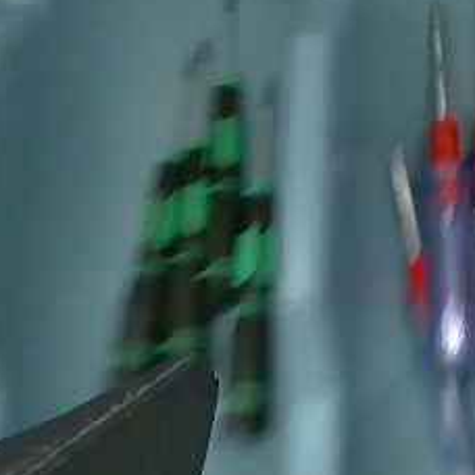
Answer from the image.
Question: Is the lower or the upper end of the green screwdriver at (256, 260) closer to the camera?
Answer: Lower.

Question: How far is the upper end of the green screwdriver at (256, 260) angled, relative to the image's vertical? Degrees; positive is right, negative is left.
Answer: 4

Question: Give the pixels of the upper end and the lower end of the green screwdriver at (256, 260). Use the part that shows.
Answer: (267, 83) and (245, 436)

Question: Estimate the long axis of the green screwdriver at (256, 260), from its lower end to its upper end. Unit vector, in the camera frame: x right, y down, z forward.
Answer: [0.07, -0.93, 0.37]

